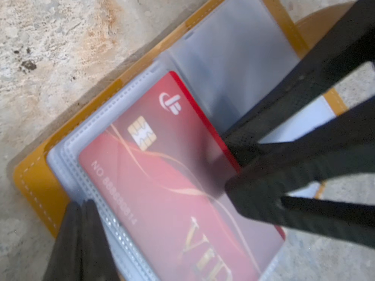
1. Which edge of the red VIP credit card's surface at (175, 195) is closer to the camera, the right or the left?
The left edge
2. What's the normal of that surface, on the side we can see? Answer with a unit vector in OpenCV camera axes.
x=0.58, y=0.06, z=-0.81
